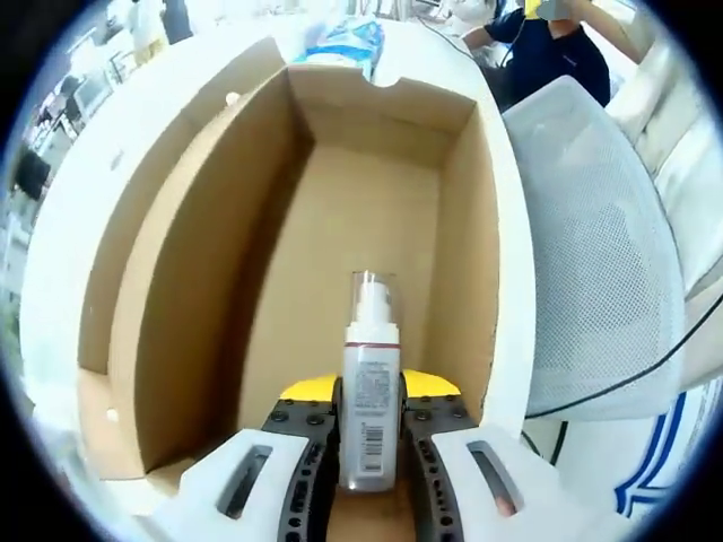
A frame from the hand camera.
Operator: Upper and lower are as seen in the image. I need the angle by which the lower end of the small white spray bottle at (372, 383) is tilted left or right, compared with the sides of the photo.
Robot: 2 degrees left
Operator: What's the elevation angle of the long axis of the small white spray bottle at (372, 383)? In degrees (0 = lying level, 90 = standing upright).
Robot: 18 degrees
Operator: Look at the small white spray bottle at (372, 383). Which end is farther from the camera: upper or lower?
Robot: the upper end
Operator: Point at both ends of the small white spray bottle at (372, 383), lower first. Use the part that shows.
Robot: (369, 491) and (375, 271)
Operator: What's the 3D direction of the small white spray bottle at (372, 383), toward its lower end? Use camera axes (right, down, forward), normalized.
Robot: x=-0.05, y=0.82, z=-0.57
